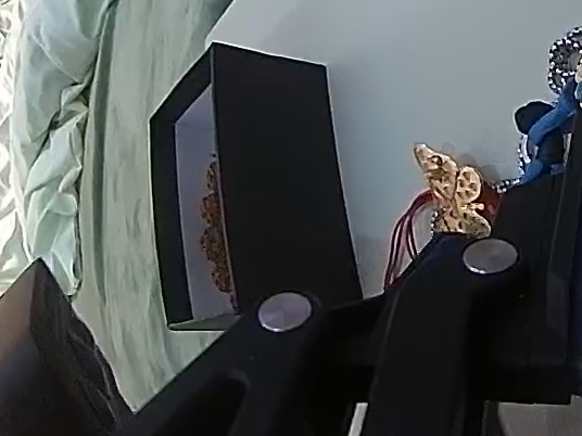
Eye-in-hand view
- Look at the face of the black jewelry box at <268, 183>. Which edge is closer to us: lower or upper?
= Lower
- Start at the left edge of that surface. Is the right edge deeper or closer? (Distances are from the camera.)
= Deeper
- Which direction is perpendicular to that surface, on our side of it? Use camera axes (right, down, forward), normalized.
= x=0.44, y=-0.24, z=-0.87
